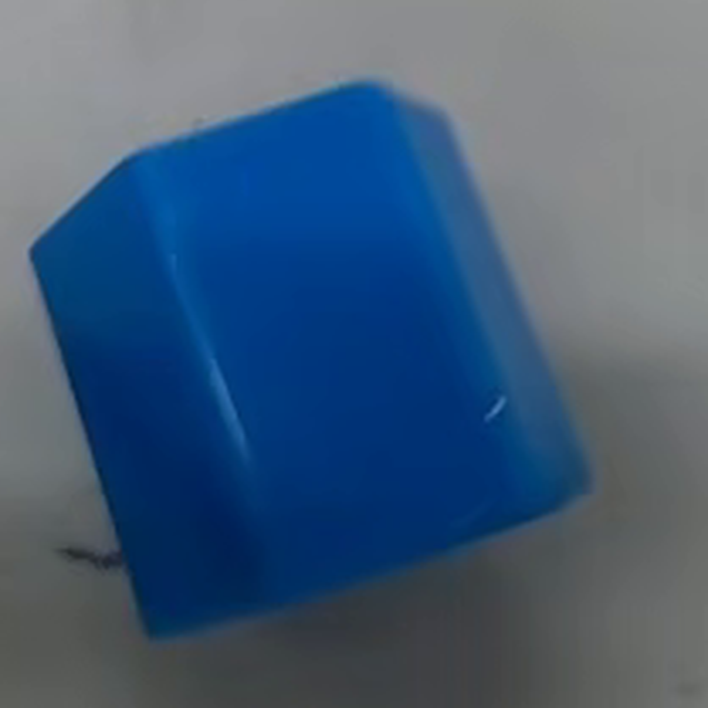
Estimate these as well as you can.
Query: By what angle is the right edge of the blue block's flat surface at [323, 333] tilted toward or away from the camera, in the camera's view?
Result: Away by 2 degrees
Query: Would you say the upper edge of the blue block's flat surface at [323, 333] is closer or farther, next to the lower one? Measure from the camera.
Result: Farther
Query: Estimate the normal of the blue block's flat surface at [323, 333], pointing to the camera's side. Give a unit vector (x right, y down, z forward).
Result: [0.06, -0.22, -0.97]
